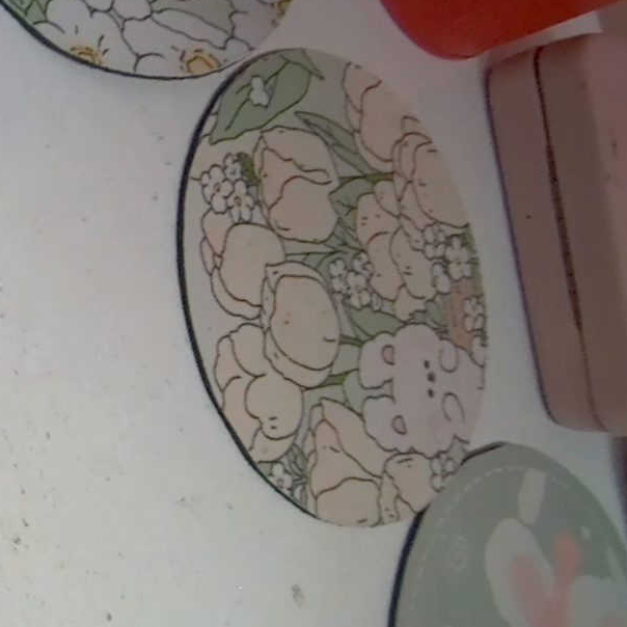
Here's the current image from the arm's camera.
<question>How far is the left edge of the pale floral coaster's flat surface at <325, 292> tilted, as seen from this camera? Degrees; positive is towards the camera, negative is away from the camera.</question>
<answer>61</answer>
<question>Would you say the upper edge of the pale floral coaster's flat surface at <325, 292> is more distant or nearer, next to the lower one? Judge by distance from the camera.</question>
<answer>More distant</answer>
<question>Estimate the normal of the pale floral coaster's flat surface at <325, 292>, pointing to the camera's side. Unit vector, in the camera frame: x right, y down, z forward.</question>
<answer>[0.86, -0.14, -0.49]</answer>
